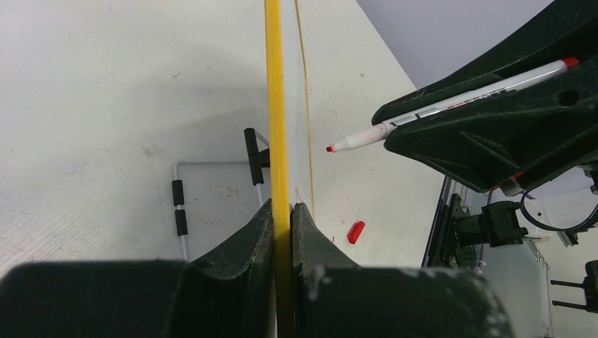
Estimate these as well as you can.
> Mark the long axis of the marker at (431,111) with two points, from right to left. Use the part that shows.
(577,58) and (326,149)
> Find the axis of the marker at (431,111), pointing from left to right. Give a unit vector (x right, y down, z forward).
[0.94, -0.34, -0.06]
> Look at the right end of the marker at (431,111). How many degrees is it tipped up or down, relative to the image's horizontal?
20° up
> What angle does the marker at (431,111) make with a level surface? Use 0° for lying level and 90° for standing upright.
47°
